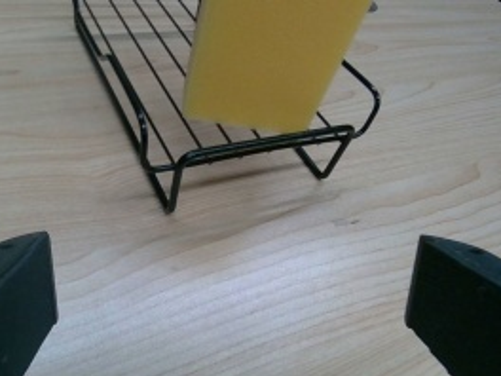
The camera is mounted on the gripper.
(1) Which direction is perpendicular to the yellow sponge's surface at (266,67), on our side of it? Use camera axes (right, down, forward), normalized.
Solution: x=0.08, y=0.70, z=-0.71
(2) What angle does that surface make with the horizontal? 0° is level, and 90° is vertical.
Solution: 87°
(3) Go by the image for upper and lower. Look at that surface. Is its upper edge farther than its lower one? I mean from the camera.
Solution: No
